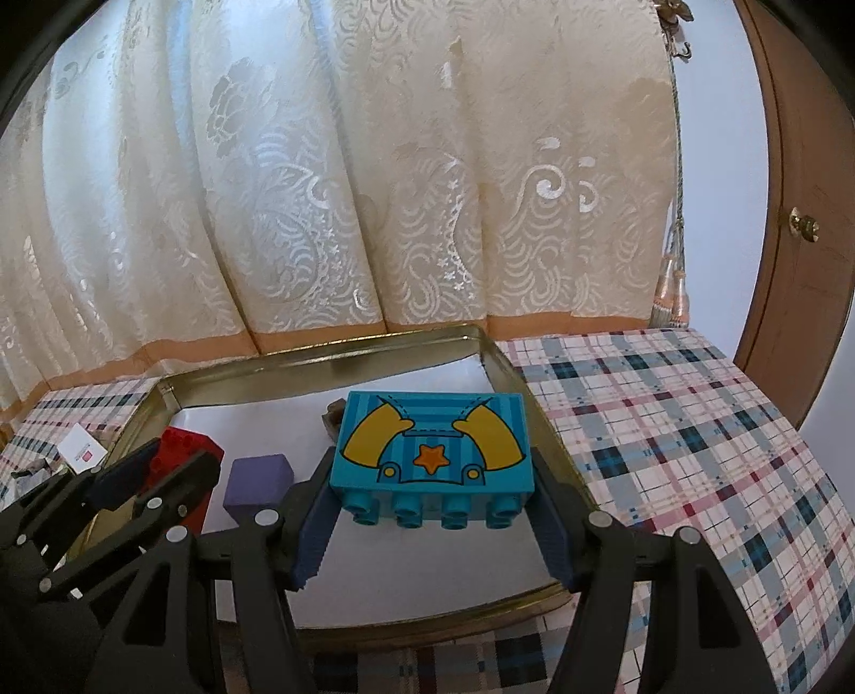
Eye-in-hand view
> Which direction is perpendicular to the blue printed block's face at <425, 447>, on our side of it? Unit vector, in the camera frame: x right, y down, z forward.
x=-0.03, y=-0.71, z=-0.70
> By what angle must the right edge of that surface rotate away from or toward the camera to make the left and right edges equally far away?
turn it 2° away from the camera
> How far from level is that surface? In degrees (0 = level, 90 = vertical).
13°
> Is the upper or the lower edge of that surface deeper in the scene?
the upper edge
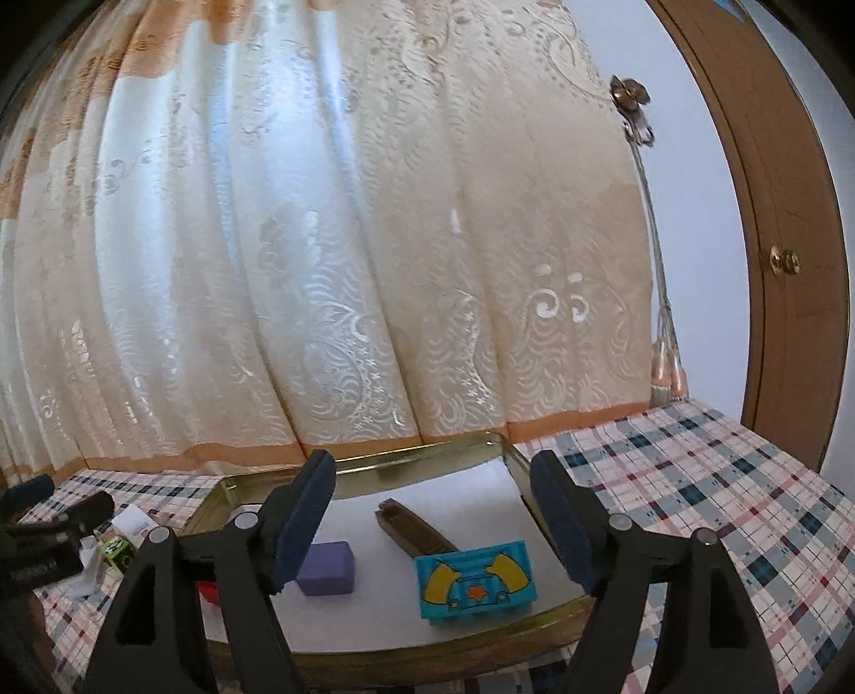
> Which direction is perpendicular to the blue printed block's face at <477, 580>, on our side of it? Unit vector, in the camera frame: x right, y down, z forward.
x=-0.14, y=-0.72, z=-0.68
